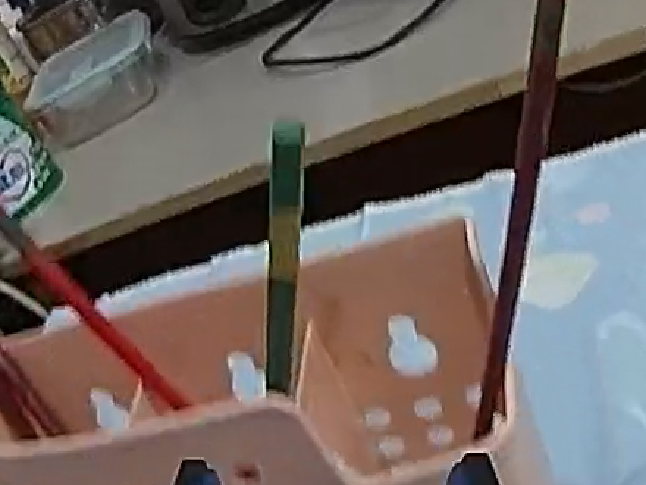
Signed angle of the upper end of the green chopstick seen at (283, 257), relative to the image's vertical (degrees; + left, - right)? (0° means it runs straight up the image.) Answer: -2
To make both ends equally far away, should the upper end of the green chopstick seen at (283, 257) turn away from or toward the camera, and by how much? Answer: Turn it 42 deg away from the camera.
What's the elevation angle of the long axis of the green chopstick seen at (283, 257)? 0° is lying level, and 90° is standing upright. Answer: 61 deg.
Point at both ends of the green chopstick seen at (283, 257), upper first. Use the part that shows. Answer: (289, 121) and (278, 394)
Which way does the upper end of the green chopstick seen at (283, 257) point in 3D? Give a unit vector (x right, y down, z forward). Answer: (0.06, -0.77, -0.64)
